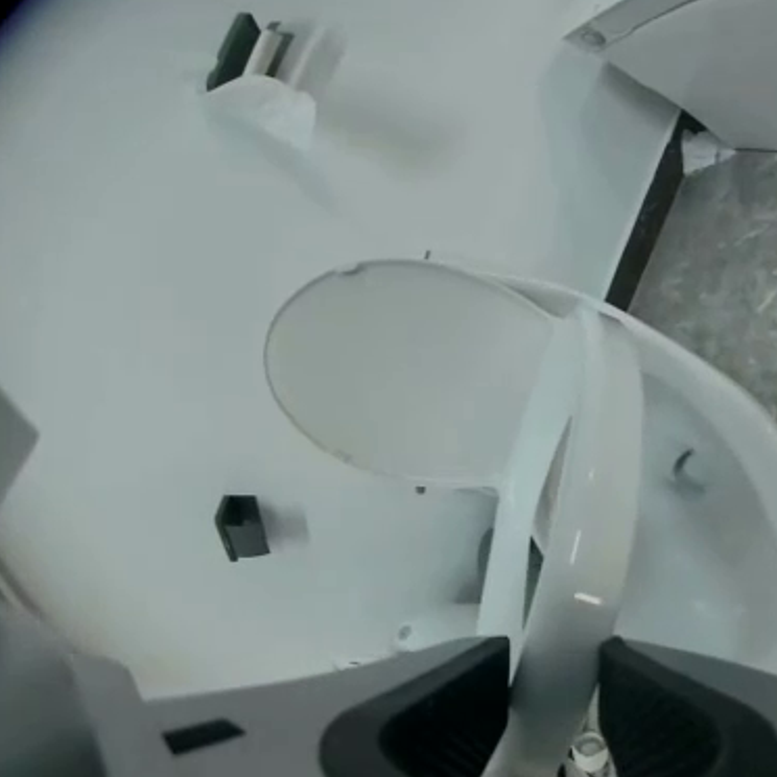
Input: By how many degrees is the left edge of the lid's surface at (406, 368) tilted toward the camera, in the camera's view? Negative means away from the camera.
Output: -12
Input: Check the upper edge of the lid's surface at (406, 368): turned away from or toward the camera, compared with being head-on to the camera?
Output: toward
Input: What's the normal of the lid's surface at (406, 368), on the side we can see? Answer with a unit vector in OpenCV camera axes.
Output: x=-0.24, y=0.33, z=-0.91
